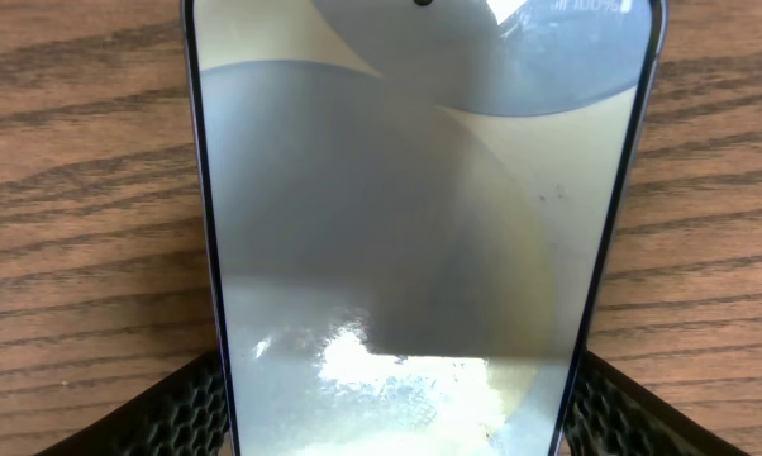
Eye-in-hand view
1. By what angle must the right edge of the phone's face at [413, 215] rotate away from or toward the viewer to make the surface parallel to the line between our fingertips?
0 degrees
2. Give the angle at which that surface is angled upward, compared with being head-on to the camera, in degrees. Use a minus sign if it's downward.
-19
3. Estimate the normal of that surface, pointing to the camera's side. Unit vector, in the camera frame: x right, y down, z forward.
(-0.02, 0.35, -0.94)
